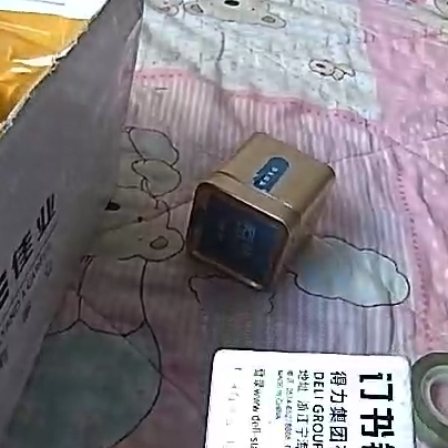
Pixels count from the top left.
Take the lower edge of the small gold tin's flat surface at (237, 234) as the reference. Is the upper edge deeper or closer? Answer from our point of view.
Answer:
closer
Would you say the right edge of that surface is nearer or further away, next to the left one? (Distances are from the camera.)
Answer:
nearer
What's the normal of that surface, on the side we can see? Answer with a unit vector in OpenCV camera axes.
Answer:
x=-0.49, y=0.49, z=-0.72
